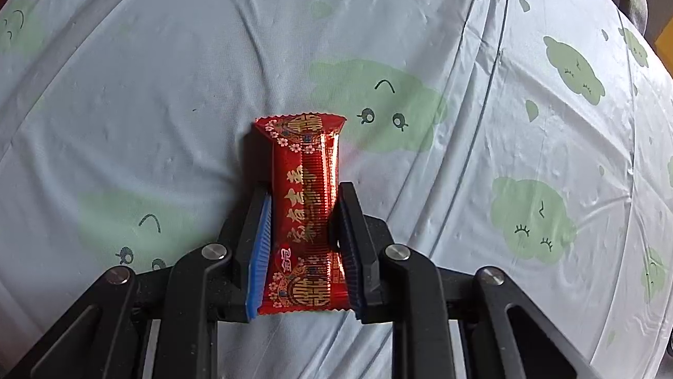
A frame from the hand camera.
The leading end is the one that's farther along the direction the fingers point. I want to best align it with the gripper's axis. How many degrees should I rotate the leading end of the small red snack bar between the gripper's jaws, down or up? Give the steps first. Ends: upper [303, 112]; lower [301, 316]
Axis, lower to upper (right, down, forward): [-0.01, -1.00, 0.06]
Fingers: [-0.10, -0.50, 0.86]
Result: turn it down by 57°
